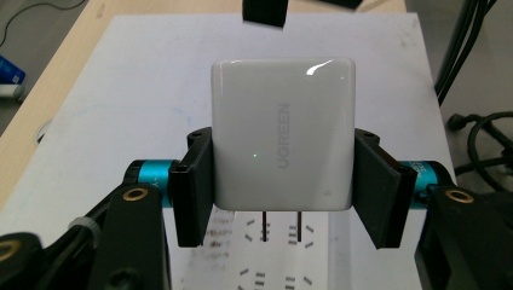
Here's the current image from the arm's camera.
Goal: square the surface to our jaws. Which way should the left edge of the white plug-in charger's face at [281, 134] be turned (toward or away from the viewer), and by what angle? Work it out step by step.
Normal (right, down, forward): (-0.07, 0.07, -1.00)
Line between the fingertips: (1.00, 0.00, 0.00)
Result: turn it toward the viewer by 4°

